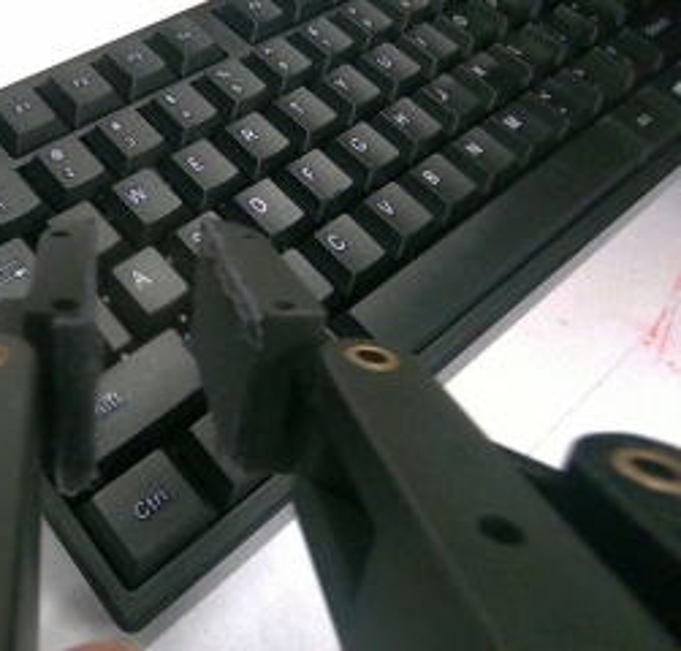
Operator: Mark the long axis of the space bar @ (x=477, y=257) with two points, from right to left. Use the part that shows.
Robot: (x=633, y=134) and (x=356, y=353)
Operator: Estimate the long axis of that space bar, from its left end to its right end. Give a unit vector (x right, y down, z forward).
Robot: [0.62, -0.50, 0.61]
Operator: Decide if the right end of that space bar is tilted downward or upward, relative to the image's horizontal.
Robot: up
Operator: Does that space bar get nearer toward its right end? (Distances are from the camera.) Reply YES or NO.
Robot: NO
